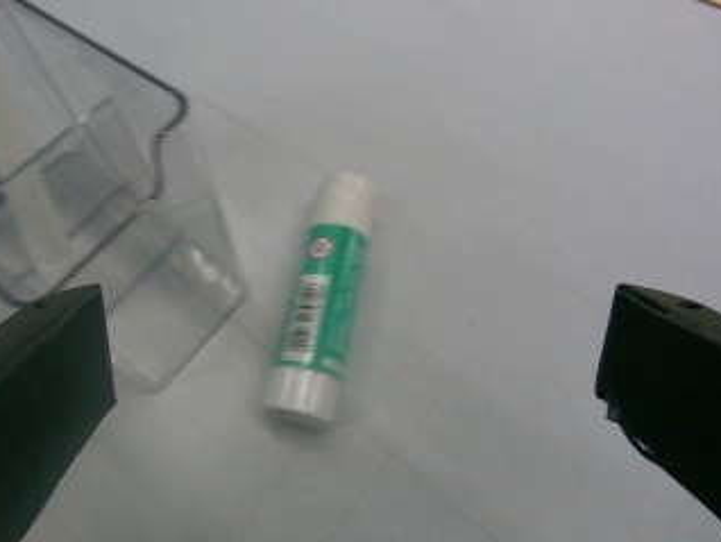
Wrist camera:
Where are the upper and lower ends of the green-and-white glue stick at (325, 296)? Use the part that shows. (354, 174) and (295, 421)
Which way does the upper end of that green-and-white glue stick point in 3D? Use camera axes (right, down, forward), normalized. x=0.18, y=-0.87, z=0.45
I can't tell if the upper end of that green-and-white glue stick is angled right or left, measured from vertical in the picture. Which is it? right
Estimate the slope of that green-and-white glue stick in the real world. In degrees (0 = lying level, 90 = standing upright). 0 degrees
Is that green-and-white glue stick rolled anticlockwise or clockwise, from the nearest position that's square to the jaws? clockwise
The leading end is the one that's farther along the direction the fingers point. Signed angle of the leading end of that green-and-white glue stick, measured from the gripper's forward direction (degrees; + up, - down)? 46
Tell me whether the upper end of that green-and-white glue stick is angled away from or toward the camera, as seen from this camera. away
